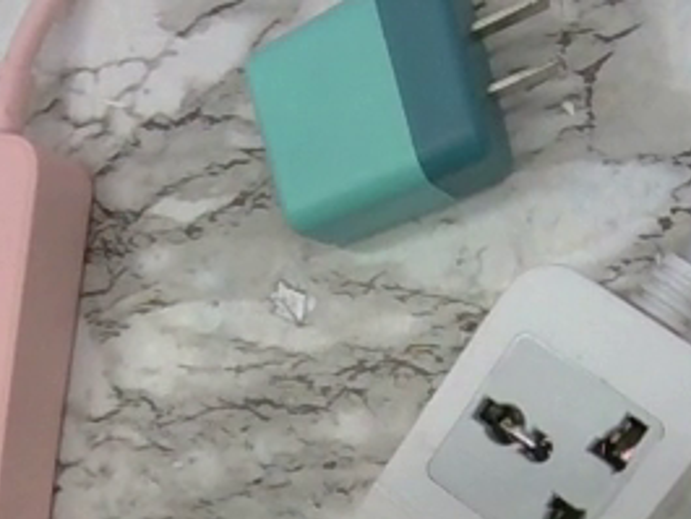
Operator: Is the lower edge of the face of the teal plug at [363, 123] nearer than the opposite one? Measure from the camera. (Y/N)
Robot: Y
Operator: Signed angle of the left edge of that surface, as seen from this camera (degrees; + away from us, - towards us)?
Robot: 24
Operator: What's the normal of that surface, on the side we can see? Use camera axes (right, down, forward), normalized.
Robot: x=-0.41, y=-0.12, z=-0.91
